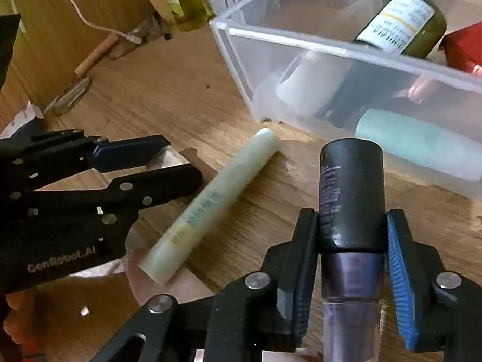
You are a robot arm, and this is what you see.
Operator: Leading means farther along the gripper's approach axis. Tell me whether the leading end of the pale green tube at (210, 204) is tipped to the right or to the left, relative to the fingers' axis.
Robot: to the right
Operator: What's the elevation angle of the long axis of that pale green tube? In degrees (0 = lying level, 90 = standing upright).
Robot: 6°
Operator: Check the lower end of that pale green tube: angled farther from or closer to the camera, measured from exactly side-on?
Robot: closer to the camera
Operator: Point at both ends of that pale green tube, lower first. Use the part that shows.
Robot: (150, 277) and (274, 133)
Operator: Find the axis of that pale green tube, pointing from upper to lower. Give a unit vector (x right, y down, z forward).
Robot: [-0.63, 0.70, -0.33]
